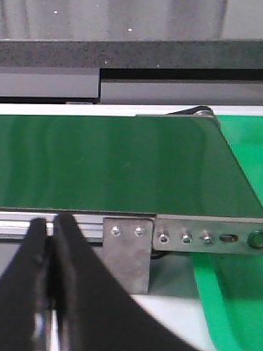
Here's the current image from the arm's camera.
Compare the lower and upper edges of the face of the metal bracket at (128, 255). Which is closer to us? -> upper
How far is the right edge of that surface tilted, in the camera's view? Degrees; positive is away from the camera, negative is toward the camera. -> 4
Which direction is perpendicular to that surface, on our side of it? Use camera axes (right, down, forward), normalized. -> (0.07, 0.53, -0.84)
